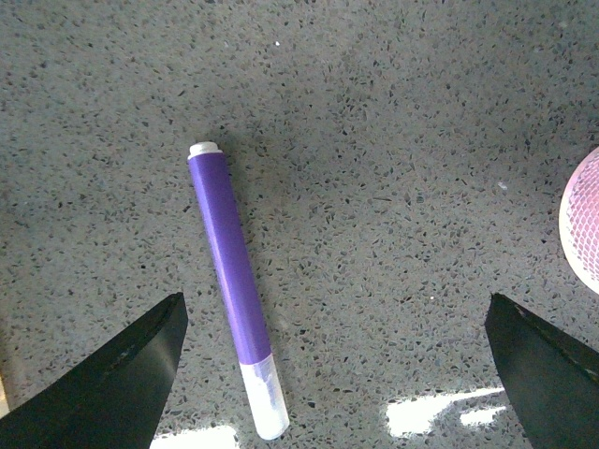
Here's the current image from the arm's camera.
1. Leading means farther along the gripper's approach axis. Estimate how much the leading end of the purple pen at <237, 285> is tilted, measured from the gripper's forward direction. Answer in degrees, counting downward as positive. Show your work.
Ends: upper <203, 142>; lower <275, 438>
Axis, lower to upper (right, down, forward): (-0.22, -0.97, -0.04)
Fingers: (0.00, -0.49, 0.87)
Result: -63
